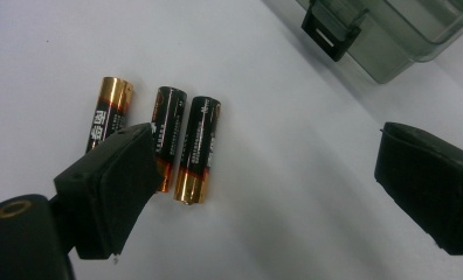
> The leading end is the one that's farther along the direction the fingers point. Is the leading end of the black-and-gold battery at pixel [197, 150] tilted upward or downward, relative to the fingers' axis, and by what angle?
64° upward
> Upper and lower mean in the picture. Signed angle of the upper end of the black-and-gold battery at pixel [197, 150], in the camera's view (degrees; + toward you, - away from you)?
-5
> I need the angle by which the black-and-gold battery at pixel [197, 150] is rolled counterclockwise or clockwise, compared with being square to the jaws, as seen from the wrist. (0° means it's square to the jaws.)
9° clockwise
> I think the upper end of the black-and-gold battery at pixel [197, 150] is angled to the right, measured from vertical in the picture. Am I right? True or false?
true
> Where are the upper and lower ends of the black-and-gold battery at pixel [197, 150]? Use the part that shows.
[207, 97] and [188, 204]
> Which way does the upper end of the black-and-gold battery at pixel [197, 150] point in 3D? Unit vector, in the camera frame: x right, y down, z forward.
[0.16, -0.98, 0.14]
